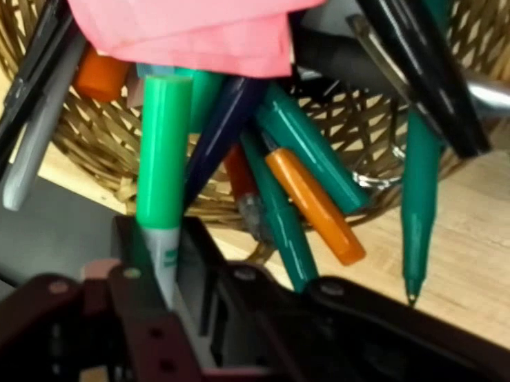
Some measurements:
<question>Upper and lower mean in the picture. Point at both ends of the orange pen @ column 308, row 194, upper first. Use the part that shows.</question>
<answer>column 261, row 134 and column 359, row 260</answer>
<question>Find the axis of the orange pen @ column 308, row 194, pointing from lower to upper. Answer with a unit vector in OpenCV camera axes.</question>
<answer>x=-0.58, y=-0.81, z=-0.04</answer>
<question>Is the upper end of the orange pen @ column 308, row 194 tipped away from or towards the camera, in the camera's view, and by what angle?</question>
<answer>Towards the camera by 6°.</answer>
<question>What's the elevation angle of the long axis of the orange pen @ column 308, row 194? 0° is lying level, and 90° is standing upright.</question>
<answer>17°.</answer>
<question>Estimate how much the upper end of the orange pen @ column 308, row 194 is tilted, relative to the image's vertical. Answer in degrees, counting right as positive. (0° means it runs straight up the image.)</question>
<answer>-38</answer>
